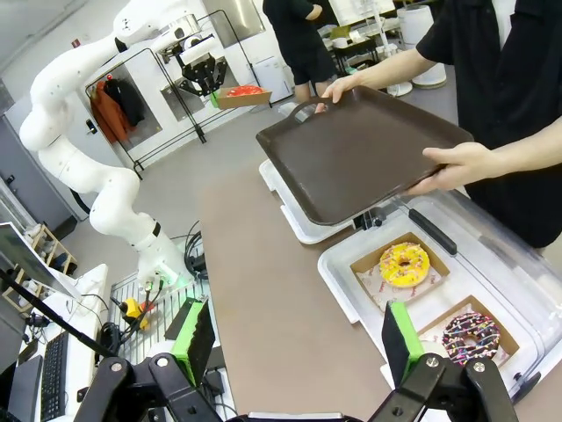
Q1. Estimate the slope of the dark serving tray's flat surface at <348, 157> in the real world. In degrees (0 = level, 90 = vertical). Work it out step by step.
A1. Normal (right, down, forward): (-0.43, -0.66, -0.61)
Up: (-0.41, -0.69, -0.60)
Result: 2 degrees.

